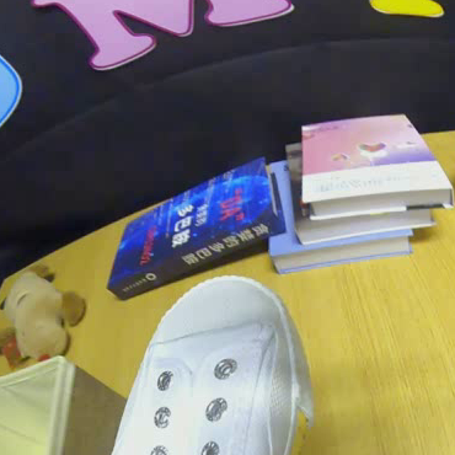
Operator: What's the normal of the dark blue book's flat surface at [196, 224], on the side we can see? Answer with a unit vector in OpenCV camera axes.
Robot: [-0.52, -0.69, -0.50]
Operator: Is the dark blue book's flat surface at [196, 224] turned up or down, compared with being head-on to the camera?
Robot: up
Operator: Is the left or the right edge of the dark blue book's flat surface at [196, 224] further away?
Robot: the left edge
